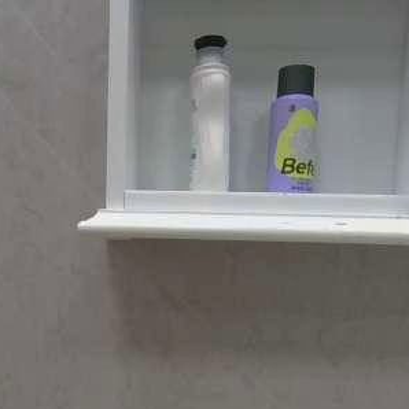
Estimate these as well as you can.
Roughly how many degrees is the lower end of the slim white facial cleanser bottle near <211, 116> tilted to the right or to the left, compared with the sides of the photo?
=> 0°
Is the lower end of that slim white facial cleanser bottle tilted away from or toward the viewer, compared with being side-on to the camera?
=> Toward
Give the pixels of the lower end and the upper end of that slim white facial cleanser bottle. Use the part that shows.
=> <211, 190> and <210, 35>
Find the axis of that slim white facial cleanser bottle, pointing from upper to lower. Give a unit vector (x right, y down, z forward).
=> (0.02, 0.99, -0.12)
